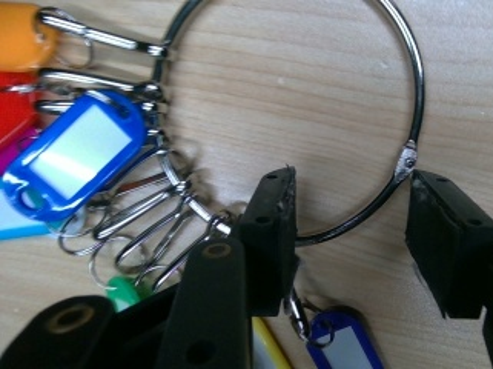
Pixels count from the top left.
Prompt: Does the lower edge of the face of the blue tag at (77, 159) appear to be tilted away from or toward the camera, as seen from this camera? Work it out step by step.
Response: Normal (right, down, forward): (-0.15, 0.19, -0.97)
Result: Away from the camera.

